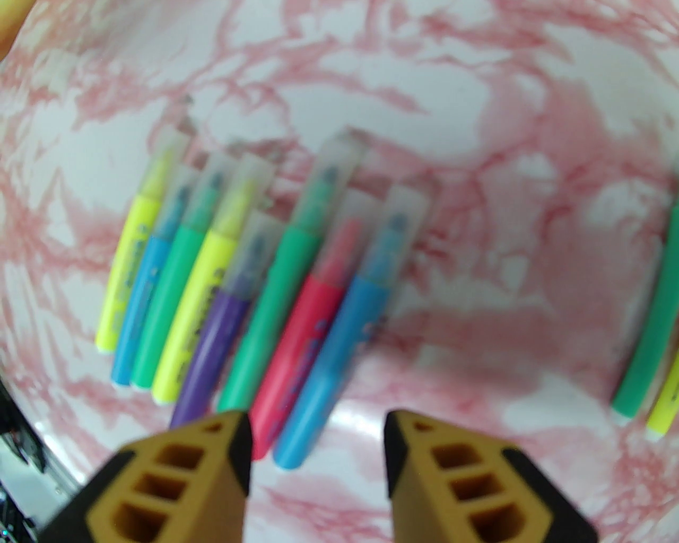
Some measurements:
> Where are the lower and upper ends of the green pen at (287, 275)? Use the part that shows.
(230, 415) and (346, 133)
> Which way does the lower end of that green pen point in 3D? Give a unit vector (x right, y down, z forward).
[-0.39, 0.92, 0.09]
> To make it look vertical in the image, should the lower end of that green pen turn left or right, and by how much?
turn it 22 degrees right
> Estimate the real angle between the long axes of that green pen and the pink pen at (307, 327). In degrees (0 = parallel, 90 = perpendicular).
2 degrees
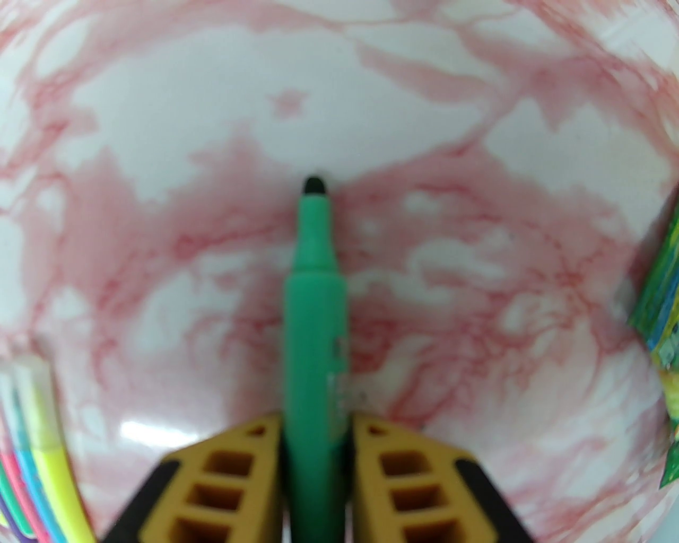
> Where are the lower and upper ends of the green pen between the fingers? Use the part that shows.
(318, 542) and (314, 177)
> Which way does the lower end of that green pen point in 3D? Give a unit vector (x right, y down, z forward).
[0.02, 0.99, -0.12]
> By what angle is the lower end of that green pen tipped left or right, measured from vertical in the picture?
1 degree right
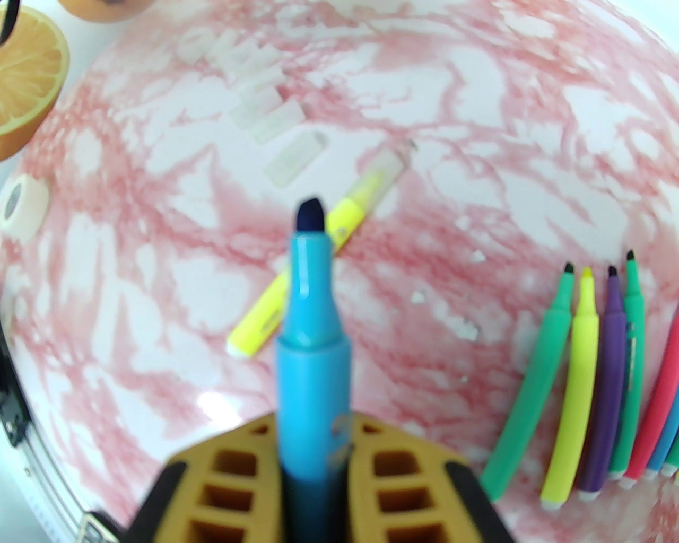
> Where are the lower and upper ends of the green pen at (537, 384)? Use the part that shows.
(484, 497) and (570, 262)
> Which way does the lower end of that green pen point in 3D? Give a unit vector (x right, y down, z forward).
[-0.39, 0.90, -0.18]
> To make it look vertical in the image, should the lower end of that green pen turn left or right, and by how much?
turn it 20 degrees right
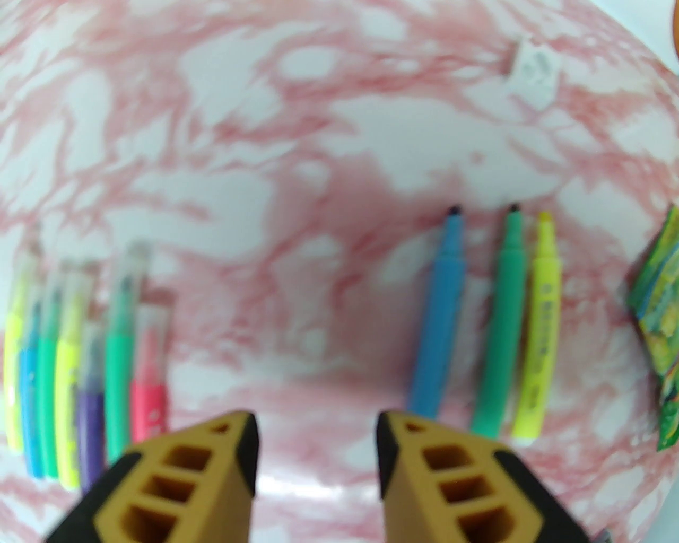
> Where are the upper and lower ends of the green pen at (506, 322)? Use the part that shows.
(514, 203) and (484, 437)
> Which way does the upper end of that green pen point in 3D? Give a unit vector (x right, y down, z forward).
[0.16, -0.98, 0.13]
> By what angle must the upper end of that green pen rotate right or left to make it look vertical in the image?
turn it 7 degrees left
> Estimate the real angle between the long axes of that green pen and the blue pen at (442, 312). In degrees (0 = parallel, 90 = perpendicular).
3 degrees
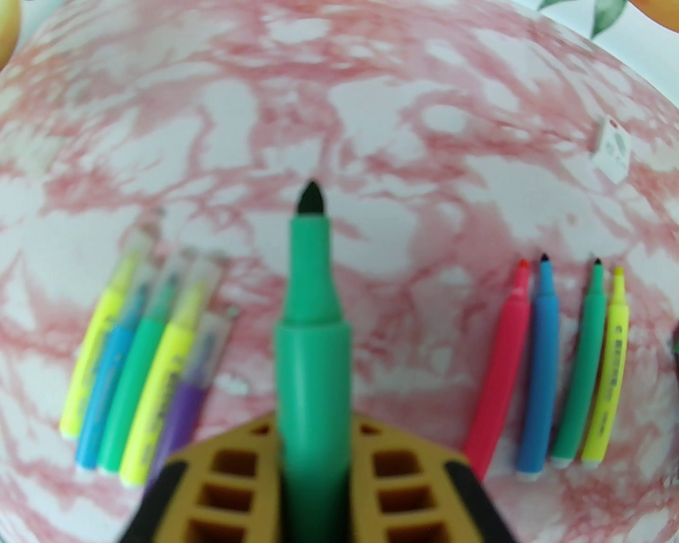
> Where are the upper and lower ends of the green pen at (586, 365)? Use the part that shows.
(596, 259) and (559, 468)
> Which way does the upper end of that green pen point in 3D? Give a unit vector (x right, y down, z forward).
[0.30, -0.91, 0.29]
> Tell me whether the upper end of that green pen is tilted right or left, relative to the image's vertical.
right
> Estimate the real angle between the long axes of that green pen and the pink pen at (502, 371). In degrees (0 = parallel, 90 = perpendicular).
1 degree
